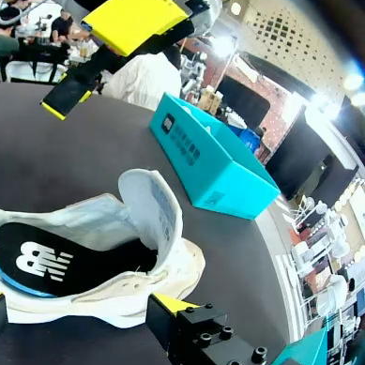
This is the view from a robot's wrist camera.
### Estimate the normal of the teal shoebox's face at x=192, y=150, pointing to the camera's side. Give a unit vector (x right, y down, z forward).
x=-0.74, y=-0.20, z=-0.65

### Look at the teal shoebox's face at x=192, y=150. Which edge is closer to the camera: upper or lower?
Lower.

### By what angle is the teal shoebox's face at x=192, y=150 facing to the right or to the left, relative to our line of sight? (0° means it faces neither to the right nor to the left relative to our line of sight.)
47° left.

